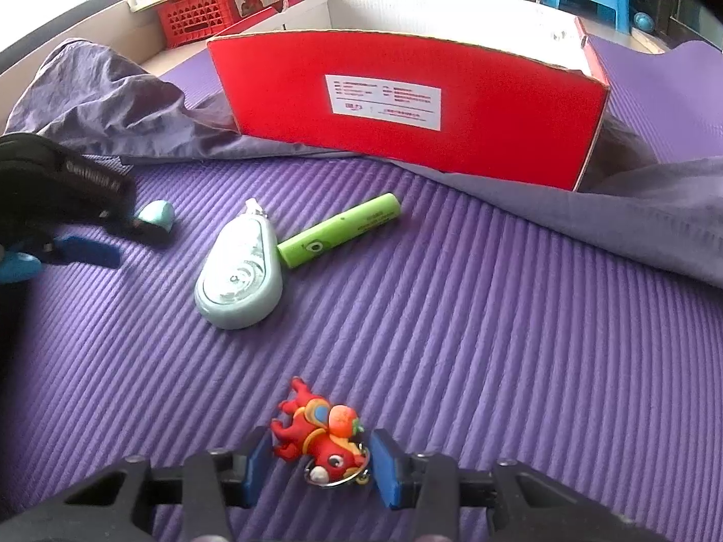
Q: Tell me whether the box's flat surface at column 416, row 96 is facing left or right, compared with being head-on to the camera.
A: left
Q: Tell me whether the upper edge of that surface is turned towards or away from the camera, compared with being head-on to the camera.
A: towards
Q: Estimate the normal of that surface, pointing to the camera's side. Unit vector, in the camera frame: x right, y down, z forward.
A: x=-0.39, y=0.78, z=-0.48
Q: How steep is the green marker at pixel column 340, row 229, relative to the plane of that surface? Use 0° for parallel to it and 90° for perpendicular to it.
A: 56°
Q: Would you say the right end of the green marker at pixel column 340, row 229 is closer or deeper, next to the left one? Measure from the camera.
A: deeper
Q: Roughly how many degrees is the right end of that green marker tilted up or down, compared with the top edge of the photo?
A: 26° up
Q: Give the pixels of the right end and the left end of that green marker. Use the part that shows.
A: column 398, row 201 and column 282, row 259
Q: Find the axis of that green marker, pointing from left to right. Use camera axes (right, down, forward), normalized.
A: x=0.84, y=-0.46, z=0.28
